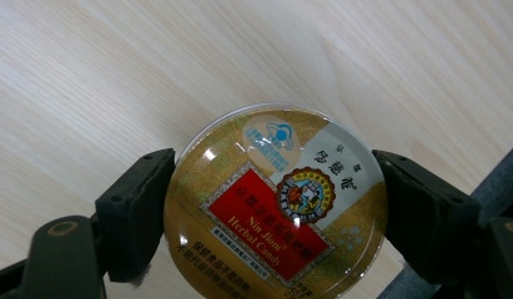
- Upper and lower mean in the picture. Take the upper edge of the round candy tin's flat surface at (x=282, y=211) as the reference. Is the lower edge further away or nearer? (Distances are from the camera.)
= Further away.
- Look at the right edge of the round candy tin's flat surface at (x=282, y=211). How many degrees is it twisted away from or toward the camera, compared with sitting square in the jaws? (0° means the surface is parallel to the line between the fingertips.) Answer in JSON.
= {"direction": "away", "degrees": 3}
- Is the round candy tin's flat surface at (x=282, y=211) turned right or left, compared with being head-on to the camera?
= Right.
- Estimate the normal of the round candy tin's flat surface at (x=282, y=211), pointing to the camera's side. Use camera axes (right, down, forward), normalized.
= x=0.08, y=0.18, z=-0.98
